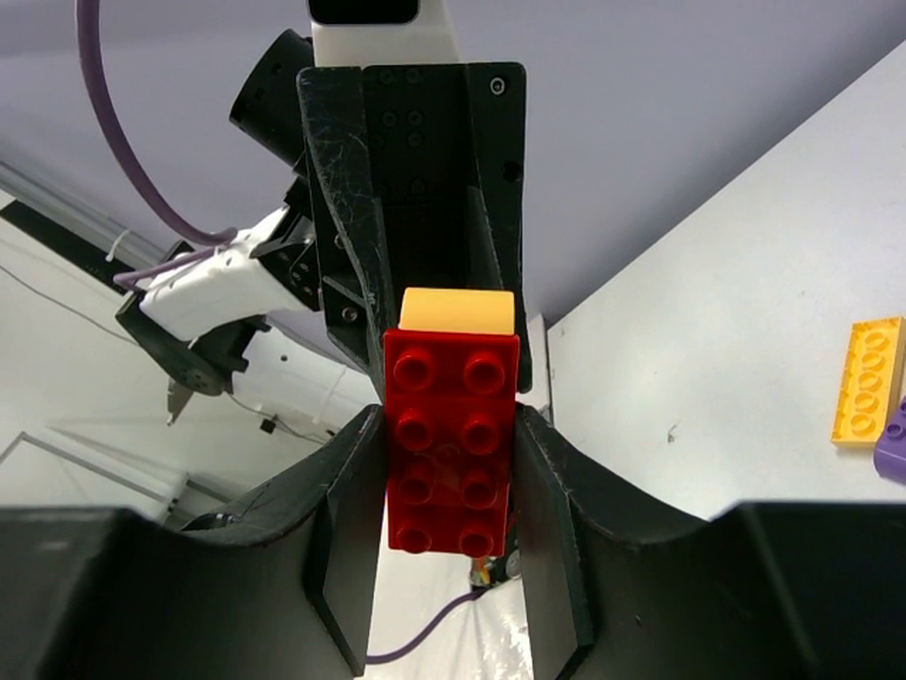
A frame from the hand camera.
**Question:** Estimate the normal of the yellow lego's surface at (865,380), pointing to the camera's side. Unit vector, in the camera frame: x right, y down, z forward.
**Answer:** [-0.79, -0.52, -0.31]

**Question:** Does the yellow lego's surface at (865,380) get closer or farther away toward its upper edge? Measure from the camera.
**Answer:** Farther away

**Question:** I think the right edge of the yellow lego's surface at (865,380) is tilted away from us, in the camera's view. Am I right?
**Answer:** Nope

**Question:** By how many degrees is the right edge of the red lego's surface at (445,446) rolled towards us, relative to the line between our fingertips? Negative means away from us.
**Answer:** 1

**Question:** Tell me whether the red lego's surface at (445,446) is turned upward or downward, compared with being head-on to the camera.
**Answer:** Downward

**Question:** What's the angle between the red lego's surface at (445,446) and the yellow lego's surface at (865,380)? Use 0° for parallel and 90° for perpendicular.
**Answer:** 81°

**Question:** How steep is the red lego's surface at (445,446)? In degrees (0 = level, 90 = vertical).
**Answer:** 80°

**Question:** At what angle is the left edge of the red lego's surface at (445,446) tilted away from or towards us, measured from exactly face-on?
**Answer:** 3° away from us

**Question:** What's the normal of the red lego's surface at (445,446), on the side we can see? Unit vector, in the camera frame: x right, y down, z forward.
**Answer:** [-0.03, 0.32, -0.95]

